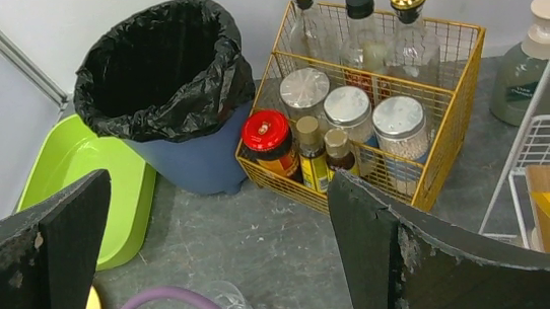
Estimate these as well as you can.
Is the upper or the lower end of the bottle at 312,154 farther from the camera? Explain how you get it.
Ends: lower 318,193; upper 306,116
Axis, upper to lower (right, down, forward): (0.16, 0.66, 0.73)
Result: lower
